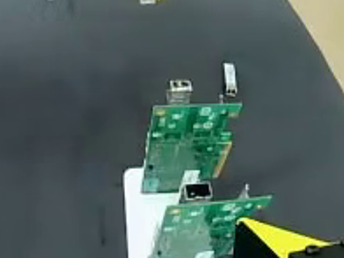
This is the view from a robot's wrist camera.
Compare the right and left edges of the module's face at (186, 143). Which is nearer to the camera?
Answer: The left edge
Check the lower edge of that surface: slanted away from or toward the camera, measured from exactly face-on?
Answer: Away from the camera
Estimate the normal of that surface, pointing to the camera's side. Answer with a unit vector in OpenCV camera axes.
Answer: x=0.14, y=0.79, z=-0.59
